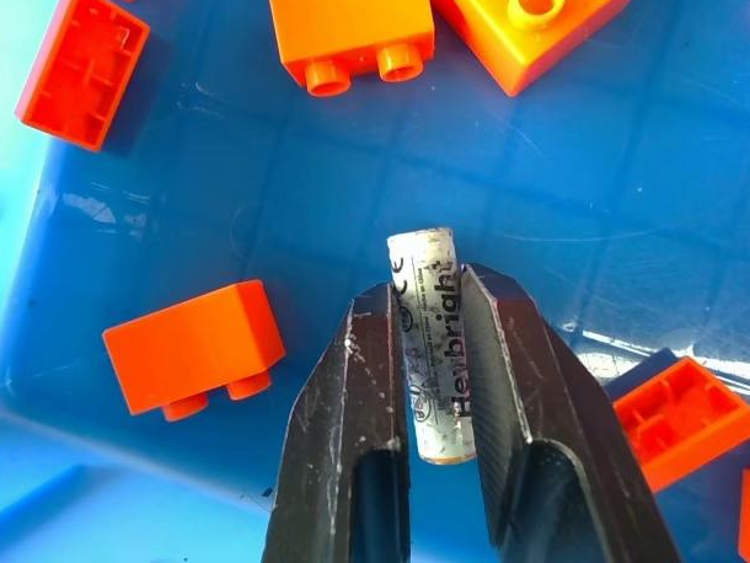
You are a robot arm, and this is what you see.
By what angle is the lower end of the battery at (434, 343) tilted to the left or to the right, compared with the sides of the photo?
To the right by 8 deg.
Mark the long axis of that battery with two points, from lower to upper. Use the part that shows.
(450, 464) and (419, 230)
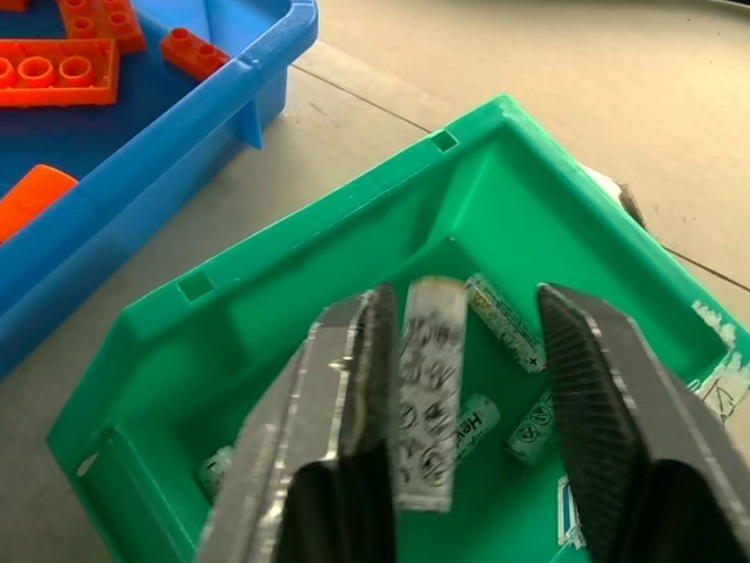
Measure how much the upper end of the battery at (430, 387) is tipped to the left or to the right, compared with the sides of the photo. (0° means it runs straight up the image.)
To the right by 2 deg.
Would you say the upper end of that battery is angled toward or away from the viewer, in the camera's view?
Away from the viewer.
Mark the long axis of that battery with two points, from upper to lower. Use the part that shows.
(434, 276) and (425, 511)
